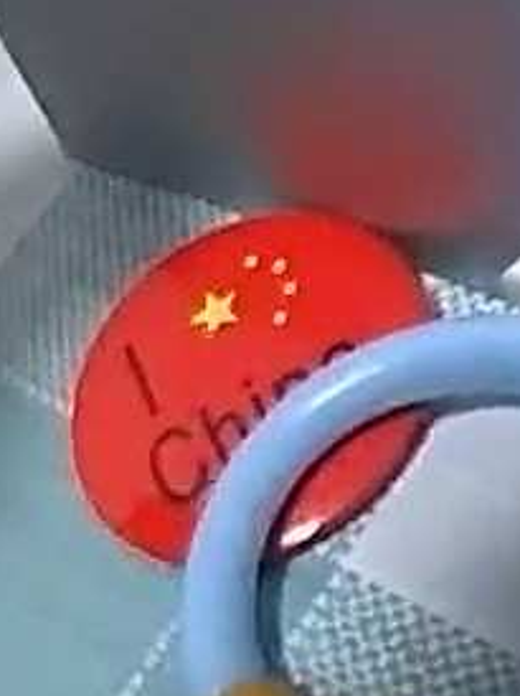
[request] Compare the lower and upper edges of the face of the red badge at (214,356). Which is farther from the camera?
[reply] Upper
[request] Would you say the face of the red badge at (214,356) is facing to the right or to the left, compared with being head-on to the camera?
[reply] Left
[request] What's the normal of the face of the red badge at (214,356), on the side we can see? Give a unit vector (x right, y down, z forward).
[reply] (-0.40, -0.52, -0.75)
